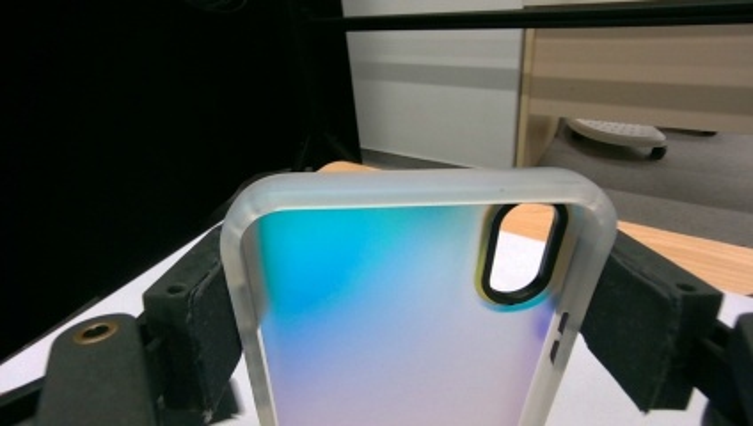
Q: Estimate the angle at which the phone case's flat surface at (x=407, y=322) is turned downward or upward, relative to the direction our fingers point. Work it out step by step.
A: Normal (right, down, forward): (0.07, 0.42, -0.91)
Fingers: (-0.01, -0.30, 0.95)
Result: down by 8 deg
